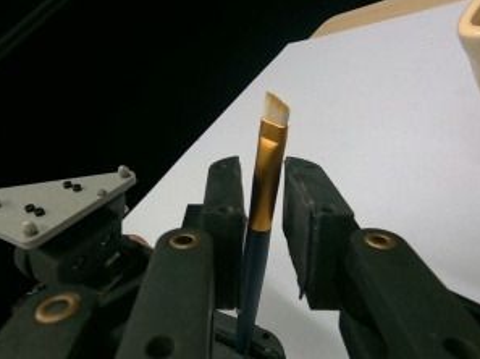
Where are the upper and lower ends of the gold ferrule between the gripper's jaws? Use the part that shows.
(275, 120) and (258, 231)
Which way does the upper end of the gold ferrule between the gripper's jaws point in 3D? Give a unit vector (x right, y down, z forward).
[0.11, -0.89, -0.44]
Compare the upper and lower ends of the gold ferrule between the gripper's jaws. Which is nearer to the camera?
upper
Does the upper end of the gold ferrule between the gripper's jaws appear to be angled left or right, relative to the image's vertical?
right
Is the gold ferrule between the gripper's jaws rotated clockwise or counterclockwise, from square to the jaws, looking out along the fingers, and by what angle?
5 degrees clockwise
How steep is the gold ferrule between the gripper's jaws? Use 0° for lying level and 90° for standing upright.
46 degrees
